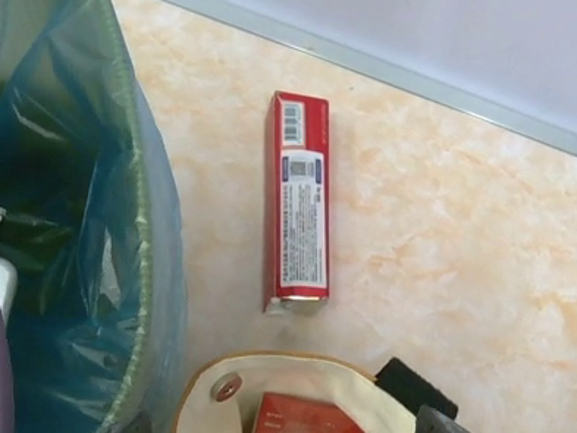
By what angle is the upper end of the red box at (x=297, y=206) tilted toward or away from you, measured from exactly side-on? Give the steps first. Ends: upper (x=301, y=92); lower (x=293, y=312)
Axis, lower to upper (right, down, forward): (0.04, -0.88, 0.47)
Result: 30° away
